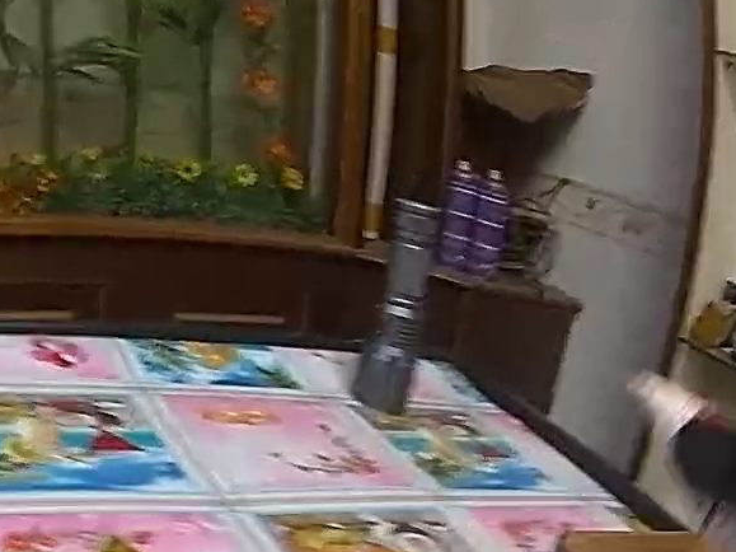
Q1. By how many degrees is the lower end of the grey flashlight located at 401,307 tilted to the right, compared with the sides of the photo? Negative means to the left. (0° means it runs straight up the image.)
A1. -13

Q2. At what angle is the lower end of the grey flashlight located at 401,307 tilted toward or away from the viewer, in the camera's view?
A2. away from the viewer by 5°

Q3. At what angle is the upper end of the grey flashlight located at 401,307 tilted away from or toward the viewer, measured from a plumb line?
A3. away from the viewer by 6°

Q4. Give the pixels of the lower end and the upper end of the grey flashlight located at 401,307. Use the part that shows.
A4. 374,412 and 421,201

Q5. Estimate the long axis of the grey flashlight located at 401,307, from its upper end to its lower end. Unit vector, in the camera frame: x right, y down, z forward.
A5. x=-0.25, y=0.97, z=0.06

